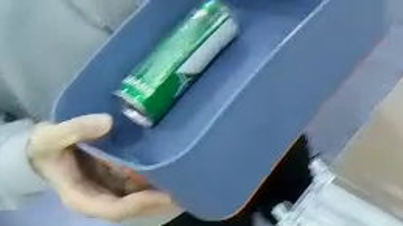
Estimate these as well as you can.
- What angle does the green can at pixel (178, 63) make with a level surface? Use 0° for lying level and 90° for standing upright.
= 4 degrees
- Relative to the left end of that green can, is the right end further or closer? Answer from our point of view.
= further
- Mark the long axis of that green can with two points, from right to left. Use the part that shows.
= (232, 13) and (125, 115)
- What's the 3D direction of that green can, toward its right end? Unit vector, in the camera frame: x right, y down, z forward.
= (0.66, -0.70, 0.27)
